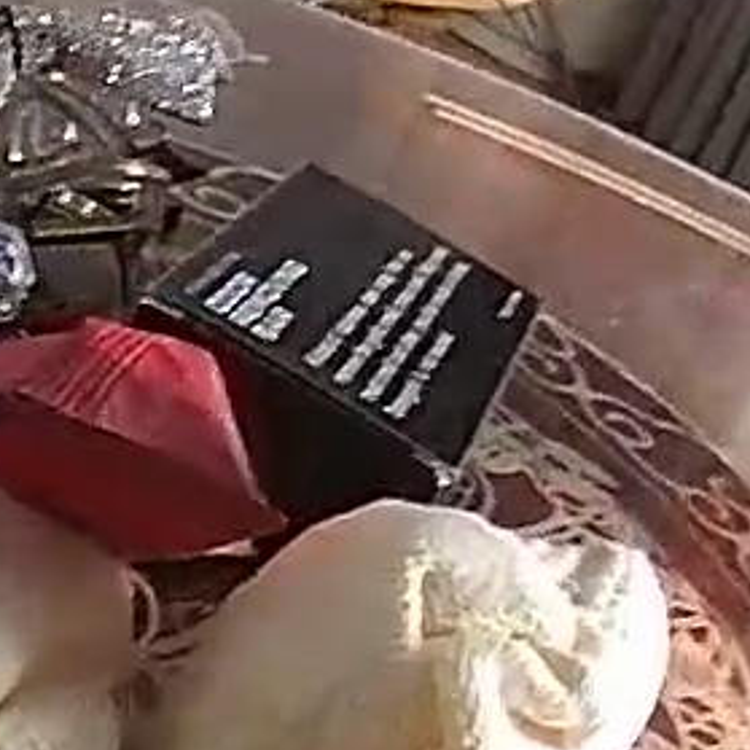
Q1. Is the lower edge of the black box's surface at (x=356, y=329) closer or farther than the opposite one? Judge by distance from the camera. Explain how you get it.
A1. Normal (right, down, forward): (0.45, -0.79, -0.41)
Result: closer

